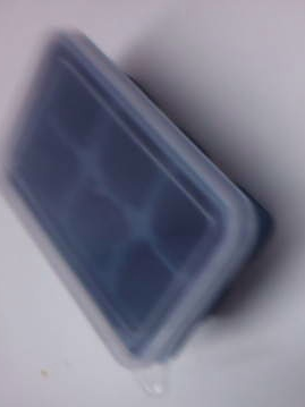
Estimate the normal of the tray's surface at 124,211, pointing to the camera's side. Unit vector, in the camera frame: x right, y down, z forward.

[-0.74, 0.00, -0.68]

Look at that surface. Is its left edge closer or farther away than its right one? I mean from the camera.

Farther away

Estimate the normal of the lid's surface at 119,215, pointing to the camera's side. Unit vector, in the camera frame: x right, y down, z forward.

[-0.74, 0.00, -0.67]

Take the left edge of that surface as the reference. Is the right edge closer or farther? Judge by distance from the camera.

Closer

